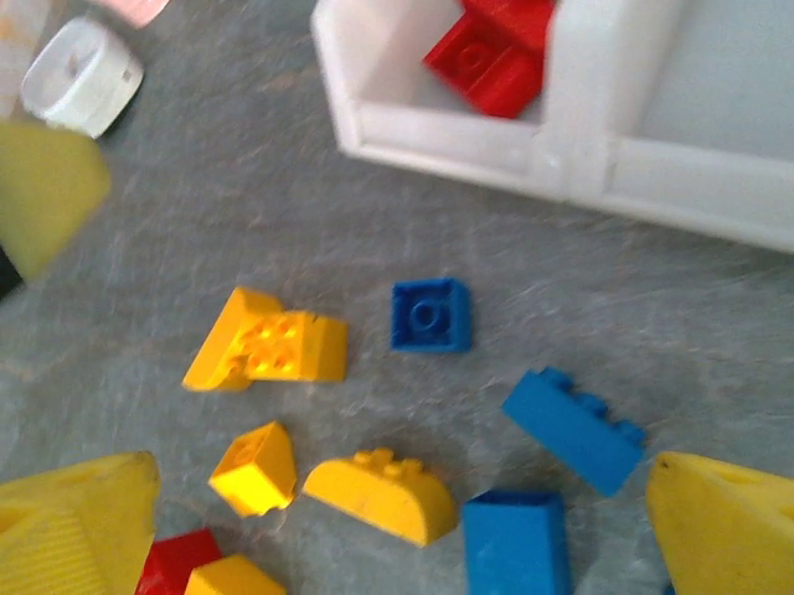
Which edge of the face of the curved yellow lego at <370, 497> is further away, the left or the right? left
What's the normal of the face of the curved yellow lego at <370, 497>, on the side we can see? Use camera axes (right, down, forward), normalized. (-0.48, -0.20, -0.86)
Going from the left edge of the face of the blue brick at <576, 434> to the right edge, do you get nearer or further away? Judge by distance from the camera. nearer
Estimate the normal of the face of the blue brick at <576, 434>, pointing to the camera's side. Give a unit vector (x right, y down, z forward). (-0.47, -0.21, -0.85)
